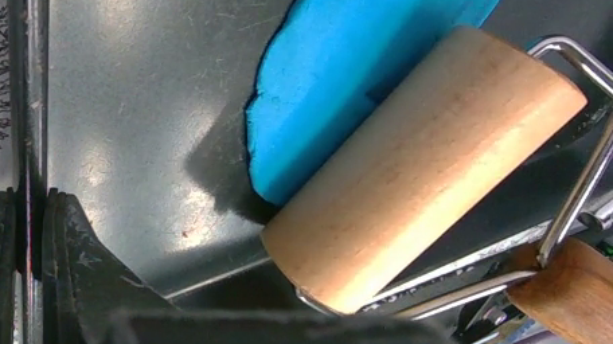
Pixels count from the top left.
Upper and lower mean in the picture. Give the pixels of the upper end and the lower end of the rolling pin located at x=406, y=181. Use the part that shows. x=531, y=56 and x=299, y=289
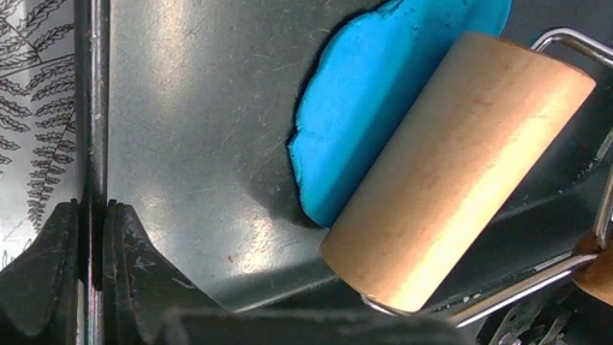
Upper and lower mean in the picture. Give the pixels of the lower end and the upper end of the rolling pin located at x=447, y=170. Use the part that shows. x=357, y=294 and x=554, y=24
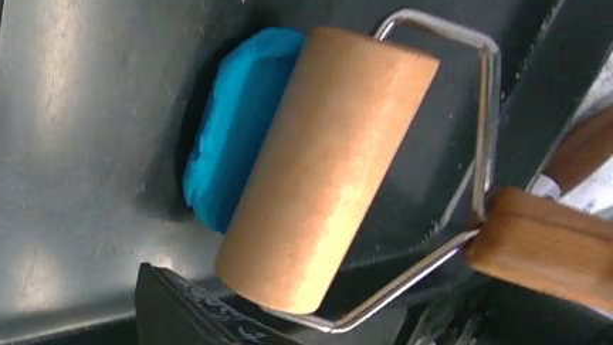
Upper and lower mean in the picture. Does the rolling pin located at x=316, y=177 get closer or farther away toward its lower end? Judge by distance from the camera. farther away
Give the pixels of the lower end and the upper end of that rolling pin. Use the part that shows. x=260, y=304 and x=376, y=39
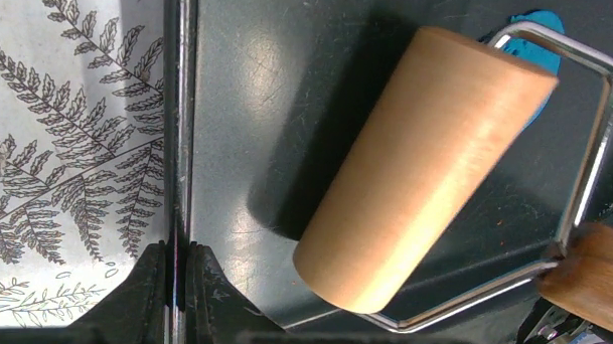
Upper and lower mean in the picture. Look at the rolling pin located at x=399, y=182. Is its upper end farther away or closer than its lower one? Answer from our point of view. closer
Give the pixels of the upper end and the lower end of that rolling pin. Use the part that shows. x=489, y=45 and x=322, y=298
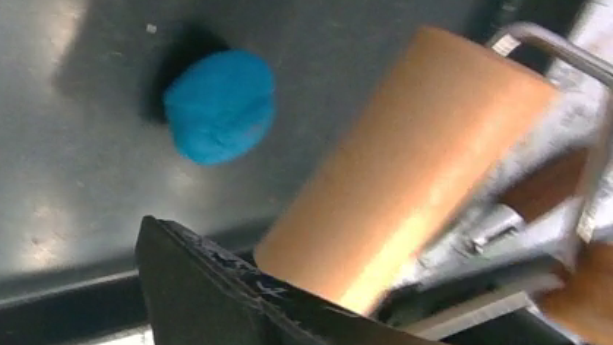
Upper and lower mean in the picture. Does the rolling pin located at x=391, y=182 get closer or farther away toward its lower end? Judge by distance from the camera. farther away
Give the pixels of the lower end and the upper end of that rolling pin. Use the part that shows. x=299, y=298 and x=495, y=51
